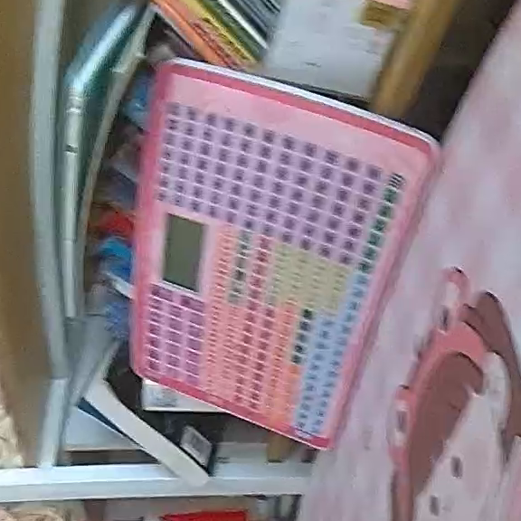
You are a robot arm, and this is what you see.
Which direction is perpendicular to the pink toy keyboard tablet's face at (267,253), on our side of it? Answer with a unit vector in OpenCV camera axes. x=-0.44, y=0.49, z=-0.75
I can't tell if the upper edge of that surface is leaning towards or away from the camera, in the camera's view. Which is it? Towards the camera.
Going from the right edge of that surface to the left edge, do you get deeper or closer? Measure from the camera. Deeper.
